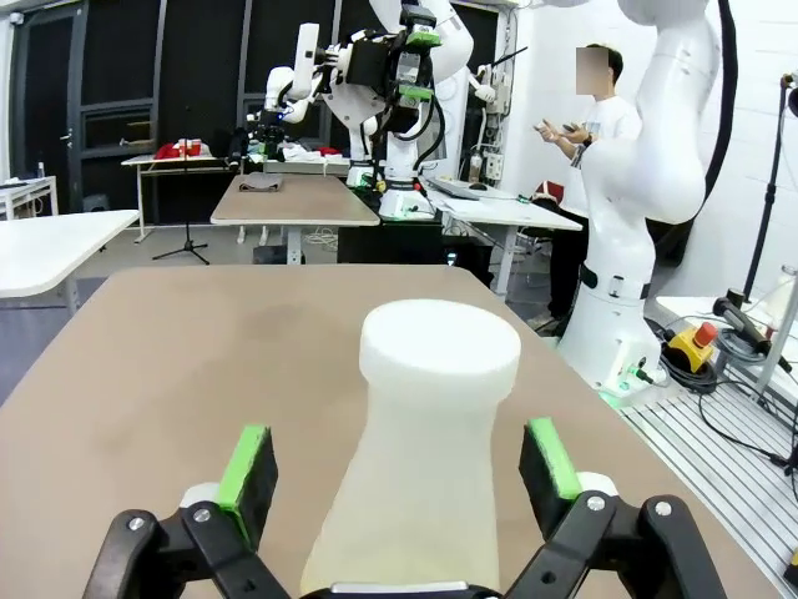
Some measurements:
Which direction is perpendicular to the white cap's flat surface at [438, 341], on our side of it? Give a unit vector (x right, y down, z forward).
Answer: x=0.08, y=-0.91, z=-0.42
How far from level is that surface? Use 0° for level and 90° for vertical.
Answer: 3 degrees
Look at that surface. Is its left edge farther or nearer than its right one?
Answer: Nearer
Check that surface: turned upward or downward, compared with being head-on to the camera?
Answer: Up
